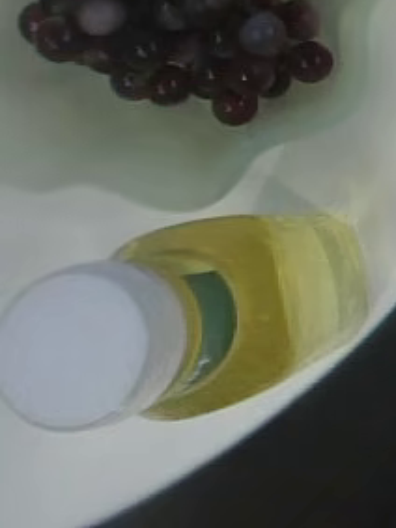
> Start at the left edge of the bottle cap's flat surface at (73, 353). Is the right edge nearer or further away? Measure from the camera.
Nearer
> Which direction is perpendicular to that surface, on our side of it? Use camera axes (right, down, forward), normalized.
(-0.32, 0.02, -0.95)
